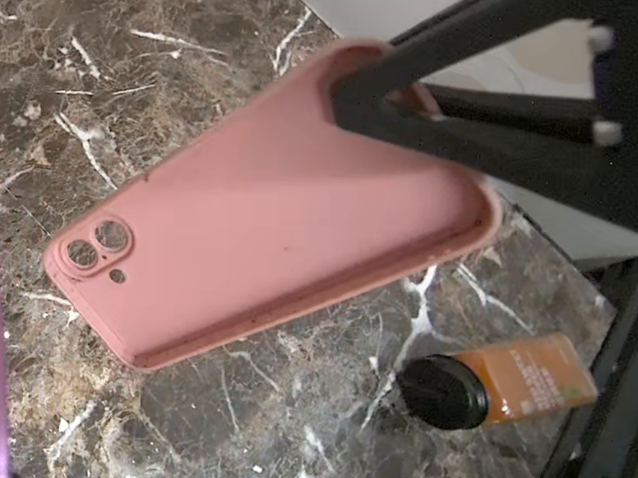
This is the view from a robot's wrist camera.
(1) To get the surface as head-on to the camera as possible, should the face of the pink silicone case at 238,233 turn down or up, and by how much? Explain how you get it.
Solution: Normal (right, down, forward): (0.02, 0.52, -0.86)
Result: Turn it up by 31°.
